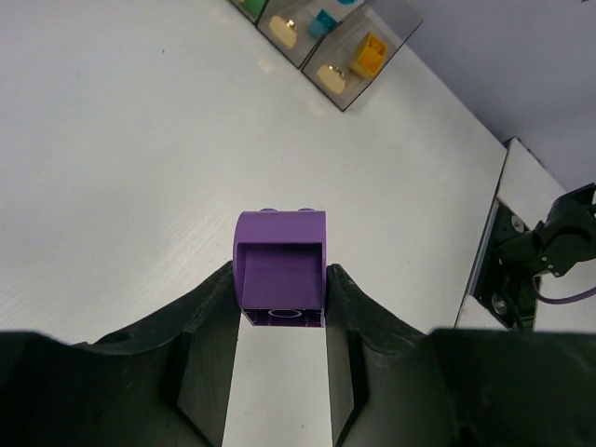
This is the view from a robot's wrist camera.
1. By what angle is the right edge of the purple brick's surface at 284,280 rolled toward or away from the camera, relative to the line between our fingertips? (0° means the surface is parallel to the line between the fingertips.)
6 degrees toward the camera
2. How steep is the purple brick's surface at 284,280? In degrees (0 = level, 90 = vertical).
37 degrees
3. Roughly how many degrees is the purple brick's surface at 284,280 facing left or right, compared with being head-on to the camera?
8 degrees left
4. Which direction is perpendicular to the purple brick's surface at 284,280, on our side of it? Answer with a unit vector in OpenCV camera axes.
[-0.10, -0.13, -0.99]
